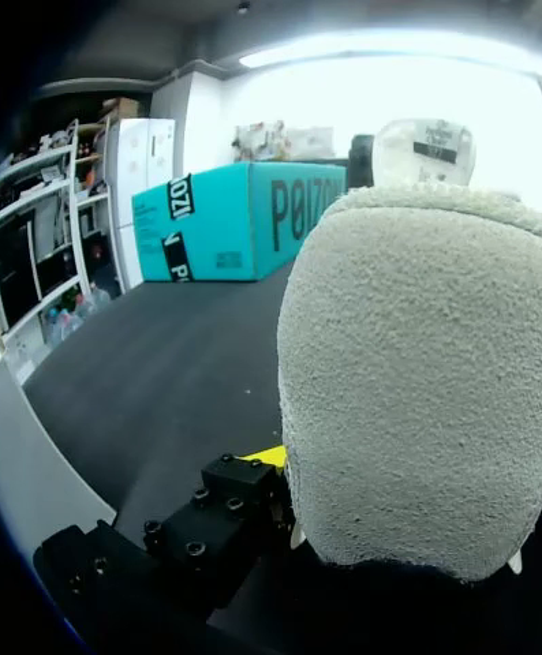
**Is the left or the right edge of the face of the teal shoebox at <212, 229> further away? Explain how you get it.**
Normal (right, down, forward): x=-0.45, y=0.49, z=-0.75
Result: the left edge

